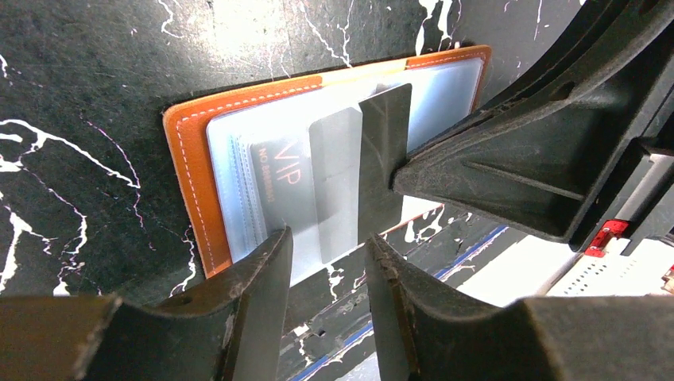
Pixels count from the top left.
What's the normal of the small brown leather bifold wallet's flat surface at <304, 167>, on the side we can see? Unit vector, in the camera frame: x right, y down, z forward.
[0.55, 0.47, -0.68]
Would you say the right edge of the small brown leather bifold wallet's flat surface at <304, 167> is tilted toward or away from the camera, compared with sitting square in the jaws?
away from the camera
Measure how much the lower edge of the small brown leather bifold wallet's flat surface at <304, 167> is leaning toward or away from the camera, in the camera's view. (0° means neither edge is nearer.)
29 degrees away from the camera
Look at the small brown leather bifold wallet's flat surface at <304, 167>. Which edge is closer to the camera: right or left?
the left edge
